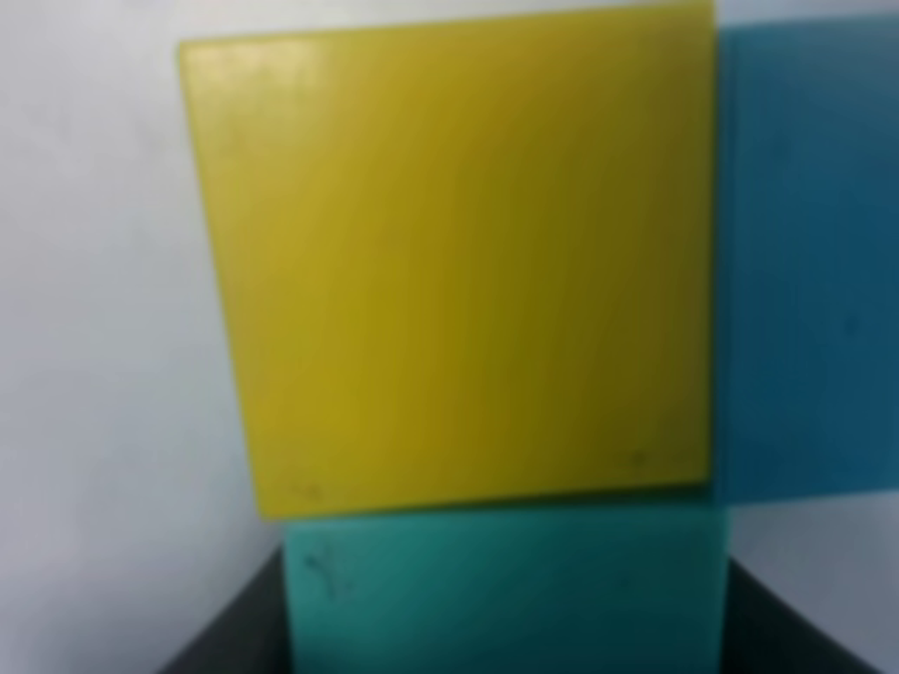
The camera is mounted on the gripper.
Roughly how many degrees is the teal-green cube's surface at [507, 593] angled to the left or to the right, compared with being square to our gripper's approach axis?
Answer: to the left by 1°
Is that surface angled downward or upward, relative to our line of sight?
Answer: downward
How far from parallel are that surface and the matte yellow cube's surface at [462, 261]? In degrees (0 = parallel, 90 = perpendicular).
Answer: 2°
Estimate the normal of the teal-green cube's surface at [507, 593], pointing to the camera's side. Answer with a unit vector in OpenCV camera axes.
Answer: [0.00, 0.28, -0.96]
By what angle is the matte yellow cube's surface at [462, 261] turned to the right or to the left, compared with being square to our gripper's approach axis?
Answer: 0°
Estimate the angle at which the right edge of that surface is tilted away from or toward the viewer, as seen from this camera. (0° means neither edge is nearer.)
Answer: away from the viewer by 3°
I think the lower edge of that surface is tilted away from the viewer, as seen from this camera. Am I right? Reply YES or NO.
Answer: YES
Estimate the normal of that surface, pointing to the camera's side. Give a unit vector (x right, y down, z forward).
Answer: [0.03, 0.31, -0.95]
